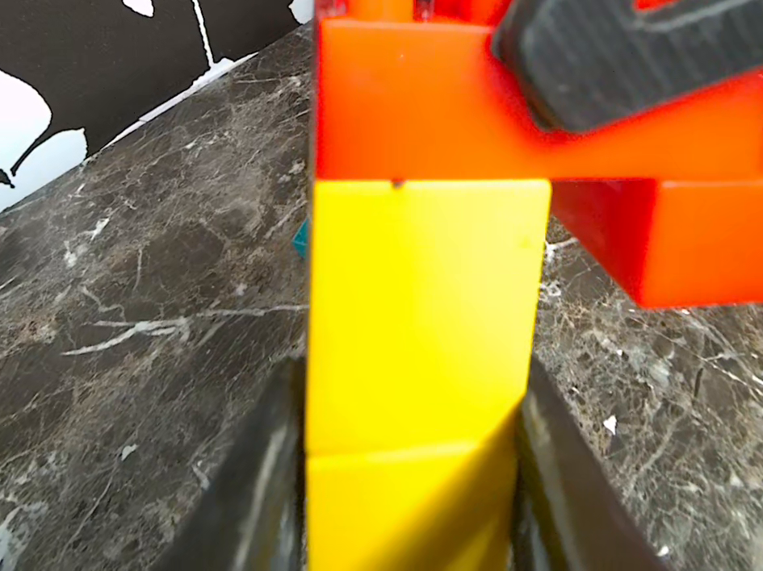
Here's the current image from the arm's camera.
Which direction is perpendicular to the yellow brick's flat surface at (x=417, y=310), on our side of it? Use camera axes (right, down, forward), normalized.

[0.09, 0.49, -0.87]

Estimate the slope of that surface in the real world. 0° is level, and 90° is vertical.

66 deg

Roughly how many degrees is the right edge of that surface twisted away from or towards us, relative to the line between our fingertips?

away by 6 deg

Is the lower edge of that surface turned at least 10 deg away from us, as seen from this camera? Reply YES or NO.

YES

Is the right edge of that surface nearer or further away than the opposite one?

further away

